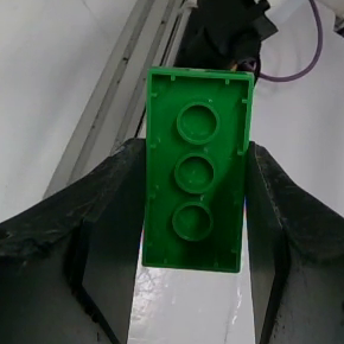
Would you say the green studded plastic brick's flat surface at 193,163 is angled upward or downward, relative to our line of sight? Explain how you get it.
Normal (right, down, forward): [-0.11, 0.31, -0.95]
Result: Down.
